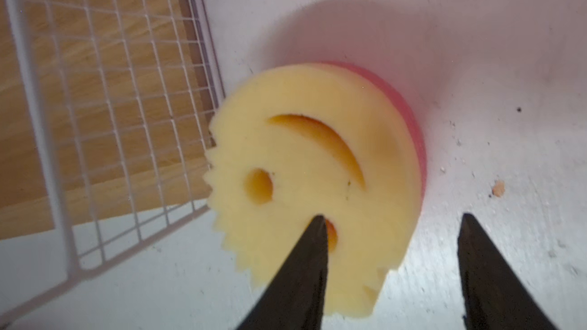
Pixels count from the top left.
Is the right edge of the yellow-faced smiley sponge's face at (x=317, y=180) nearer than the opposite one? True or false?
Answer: true
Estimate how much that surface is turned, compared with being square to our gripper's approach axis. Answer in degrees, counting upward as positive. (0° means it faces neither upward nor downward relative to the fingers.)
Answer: 24
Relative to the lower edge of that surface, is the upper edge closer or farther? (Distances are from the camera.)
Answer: closer
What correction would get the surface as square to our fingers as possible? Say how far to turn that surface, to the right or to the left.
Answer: turn it to the right by 17°
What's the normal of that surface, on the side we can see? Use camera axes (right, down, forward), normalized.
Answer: x=-0.53, y=0.33, z=-0.79
